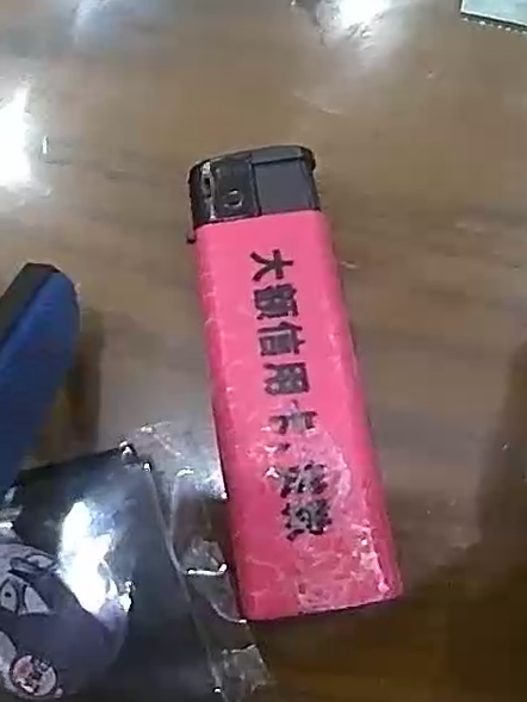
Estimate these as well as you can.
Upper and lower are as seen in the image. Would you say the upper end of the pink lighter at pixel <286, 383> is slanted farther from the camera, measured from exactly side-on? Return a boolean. true
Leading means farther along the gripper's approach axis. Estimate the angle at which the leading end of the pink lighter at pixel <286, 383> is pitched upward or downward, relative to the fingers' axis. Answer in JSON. {"direction": "up", "degrees": 38}
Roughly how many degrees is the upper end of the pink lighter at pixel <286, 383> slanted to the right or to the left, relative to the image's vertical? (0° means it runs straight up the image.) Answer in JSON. {"direction": "left", "degrees": 9}
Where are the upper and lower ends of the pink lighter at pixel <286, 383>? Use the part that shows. <253, 149> and <324, 612>
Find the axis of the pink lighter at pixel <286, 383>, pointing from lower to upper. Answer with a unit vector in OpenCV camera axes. x=-0.12, y=-0.95, z=0.27
